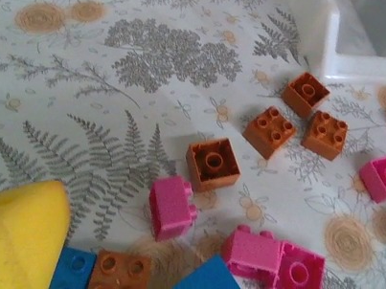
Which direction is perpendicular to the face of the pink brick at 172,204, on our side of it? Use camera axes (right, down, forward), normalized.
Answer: (0.16, -0.45, -0.88)
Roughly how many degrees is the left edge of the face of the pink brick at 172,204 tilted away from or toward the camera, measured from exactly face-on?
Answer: 7 degrees toward the camera
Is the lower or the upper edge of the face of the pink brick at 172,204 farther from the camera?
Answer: the upper edge
